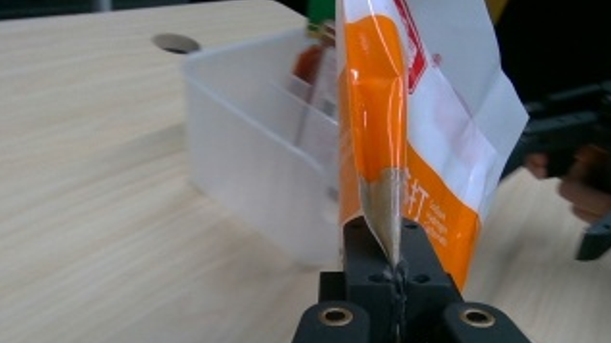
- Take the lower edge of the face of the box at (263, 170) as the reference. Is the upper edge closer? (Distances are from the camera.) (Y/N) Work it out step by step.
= Normal (right, down, forward): [-0.61, 0.47, -0.64]
Result: Y
